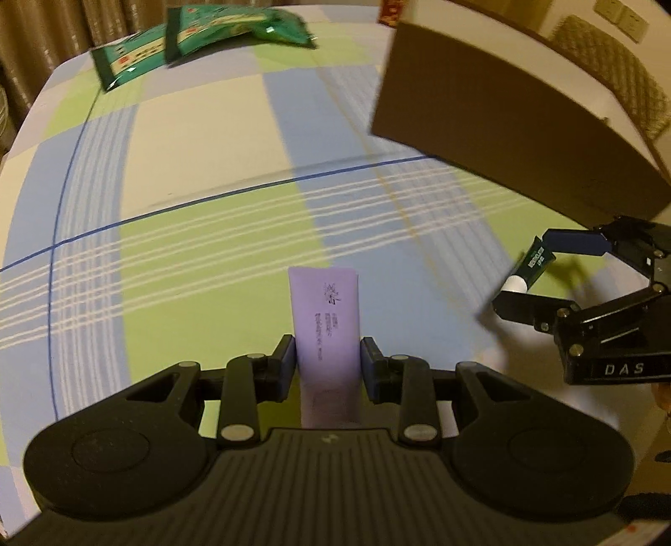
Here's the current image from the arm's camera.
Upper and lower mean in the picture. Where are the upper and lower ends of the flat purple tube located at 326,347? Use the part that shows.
319,264 and 334,429

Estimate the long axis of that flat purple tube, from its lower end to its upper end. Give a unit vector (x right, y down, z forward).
(-0.08, -0.99, -0.09)

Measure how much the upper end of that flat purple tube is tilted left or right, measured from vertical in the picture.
left by 5 deg

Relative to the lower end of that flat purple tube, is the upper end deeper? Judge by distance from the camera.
no

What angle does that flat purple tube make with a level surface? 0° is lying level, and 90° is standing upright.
29 deg

